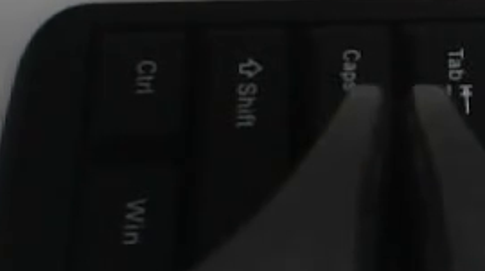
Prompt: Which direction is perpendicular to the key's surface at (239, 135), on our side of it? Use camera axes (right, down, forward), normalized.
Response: [-0.15, -0.19, -0.97]

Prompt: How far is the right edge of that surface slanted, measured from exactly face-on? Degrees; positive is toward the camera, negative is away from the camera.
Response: 9

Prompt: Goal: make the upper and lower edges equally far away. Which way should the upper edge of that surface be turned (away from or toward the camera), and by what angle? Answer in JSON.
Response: {"turn": "toward", "degrees": 11}

